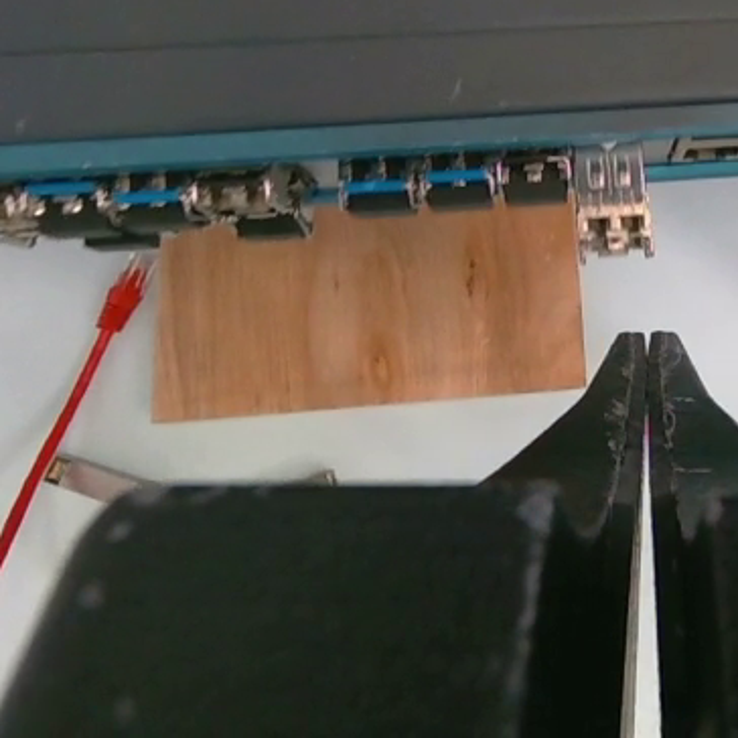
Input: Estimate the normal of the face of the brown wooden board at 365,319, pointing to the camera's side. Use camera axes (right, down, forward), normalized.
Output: [-0.20, -0.06, -0.98]
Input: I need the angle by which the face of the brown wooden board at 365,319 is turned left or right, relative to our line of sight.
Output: 12 degrees left
